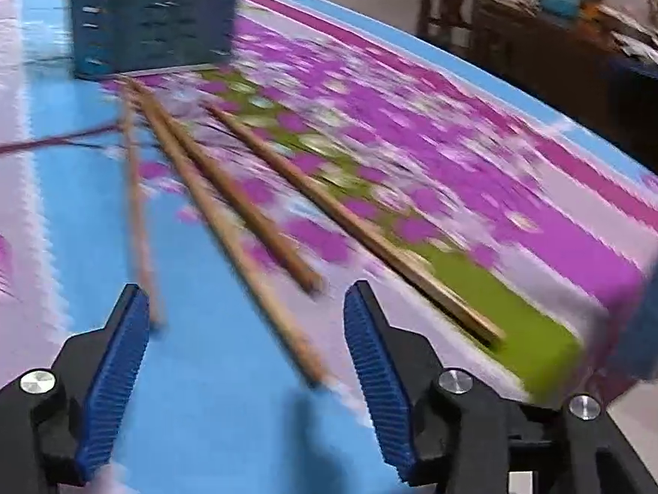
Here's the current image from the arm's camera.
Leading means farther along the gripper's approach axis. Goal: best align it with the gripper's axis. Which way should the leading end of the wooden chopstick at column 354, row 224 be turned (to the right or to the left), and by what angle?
Turn it right by 34°
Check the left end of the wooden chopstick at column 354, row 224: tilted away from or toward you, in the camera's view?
Away
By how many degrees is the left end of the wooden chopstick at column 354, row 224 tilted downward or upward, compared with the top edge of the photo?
Up by 39°
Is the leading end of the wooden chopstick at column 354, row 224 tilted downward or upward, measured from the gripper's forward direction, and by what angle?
Up by 19°
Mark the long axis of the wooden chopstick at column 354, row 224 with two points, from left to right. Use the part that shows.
column 206, row 104 and column 498, row 345
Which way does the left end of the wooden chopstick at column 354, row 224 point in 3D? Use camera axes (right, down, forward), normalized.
(-0.65, -0.58, 0.49)
